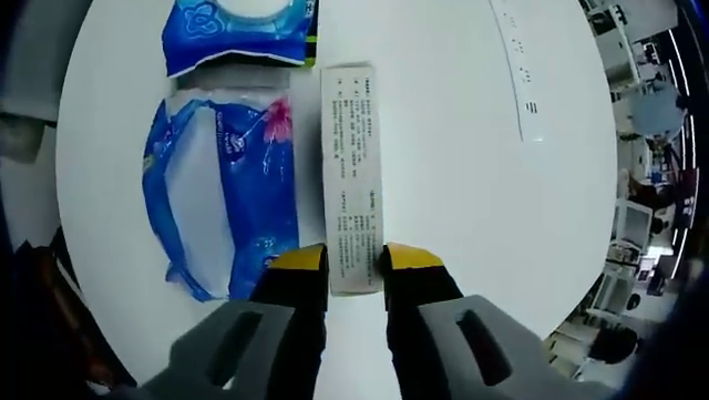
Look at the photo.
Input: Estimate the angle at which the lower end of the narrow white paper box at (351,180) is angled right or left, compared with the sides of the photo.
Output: 2° right
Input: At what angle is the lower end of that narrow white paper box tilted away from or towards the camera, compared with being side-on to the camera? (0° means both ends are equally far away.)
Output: 5° away
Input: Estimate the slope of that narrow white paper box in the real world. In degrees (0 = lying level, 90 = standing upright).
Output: 1°
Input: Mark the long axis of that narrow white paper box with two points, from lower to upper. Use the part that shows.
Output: (356,294) and (346,64)
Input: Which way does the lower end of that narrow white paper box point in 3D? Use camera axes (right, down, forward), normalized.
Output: (0.04, 0.99, 0.15)
